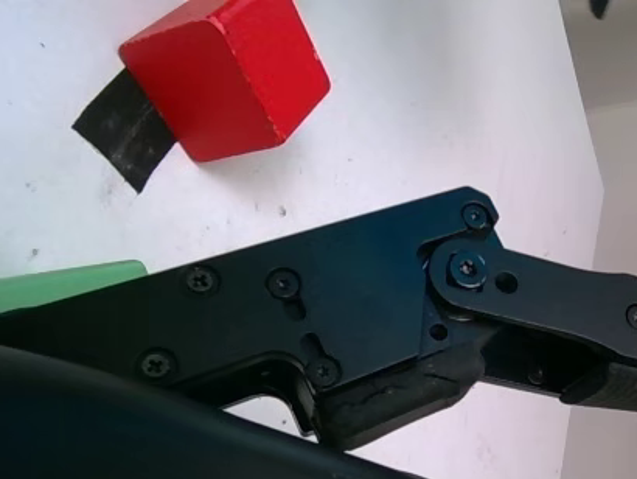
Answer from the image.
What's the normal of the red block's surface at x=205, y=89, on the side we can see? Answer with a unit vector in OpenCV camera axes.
(-0.40, 0.65, -0.64)
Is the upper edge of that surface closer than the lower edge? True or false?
True
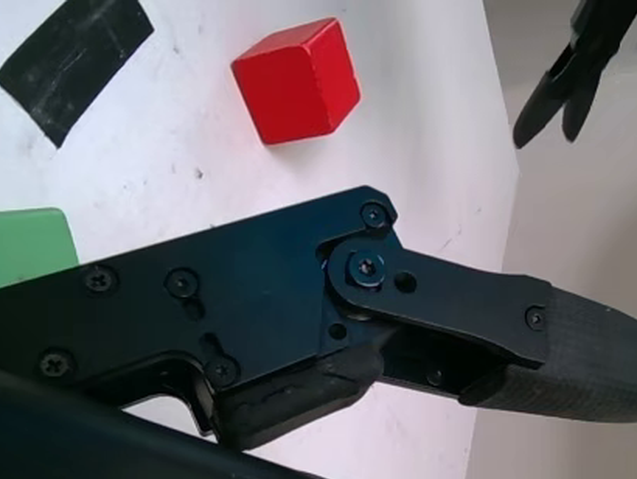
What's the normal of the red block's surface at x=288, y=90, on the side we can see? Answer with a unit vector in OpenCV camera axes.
(-0.42, 0.53, -0.73)
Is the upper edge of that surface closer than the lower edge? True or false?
True
